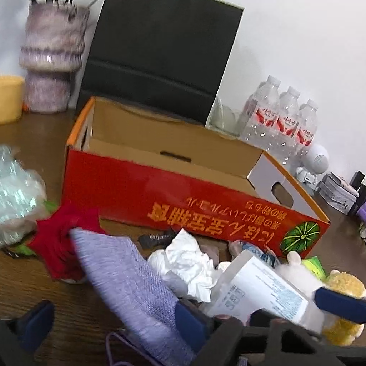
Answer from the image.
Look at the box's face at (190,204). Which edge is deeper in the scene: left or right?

Right.

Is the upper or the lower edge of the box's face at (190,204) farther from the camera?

Lower.

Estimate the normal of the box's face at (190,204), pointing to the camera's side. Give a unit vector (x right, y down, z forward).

(0.17, 0.48, -0.86)

